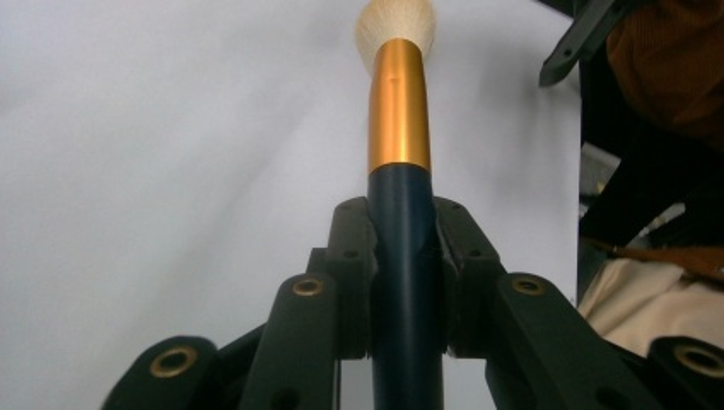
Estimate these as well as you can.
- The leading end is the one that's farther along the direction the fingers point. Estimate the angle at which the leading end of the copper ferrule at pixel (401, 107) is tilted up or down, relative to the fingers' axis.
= 45 deg up
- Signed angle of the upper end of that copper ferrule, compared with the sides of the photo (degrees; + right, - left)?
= -3
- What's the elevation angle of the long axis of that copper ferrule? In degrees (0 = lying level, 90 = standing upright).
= 9 deg
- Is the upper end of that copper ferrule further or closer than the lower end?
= Further
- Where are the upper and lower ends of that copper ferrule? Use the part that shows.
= (397, 38) and (405, 171)
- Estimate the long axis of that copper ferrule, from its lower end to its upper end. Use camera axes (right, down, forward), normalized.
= x=0.01, y=-0.89, z=0.46
